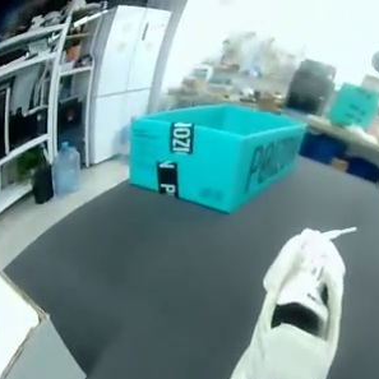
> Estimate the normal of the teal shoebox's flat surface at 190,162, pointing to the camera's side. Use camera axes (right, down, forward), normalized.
x=-0.58, y=0.33, z=-0.75
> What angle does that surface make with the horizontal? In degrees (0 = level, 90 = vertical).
89 degrees
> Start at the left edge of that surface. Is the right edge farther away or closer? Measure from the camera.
Closer
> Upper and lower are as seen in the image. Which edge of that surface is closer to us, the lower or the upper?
Upper
